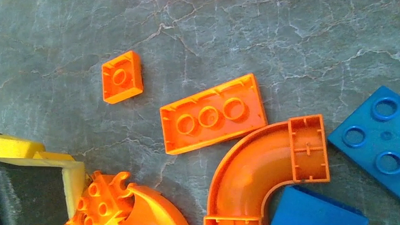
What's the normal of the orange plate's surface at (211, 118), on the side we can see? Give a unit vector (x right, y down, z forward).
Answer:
[-0.44, -0.22, -0.87]
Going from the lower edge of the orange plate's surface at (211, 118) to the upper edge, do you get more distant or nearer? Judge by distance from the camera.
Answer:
More distant
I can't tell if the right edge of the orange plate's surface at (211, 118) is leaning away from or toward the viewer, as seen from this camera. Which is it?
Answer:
Toward the viewer
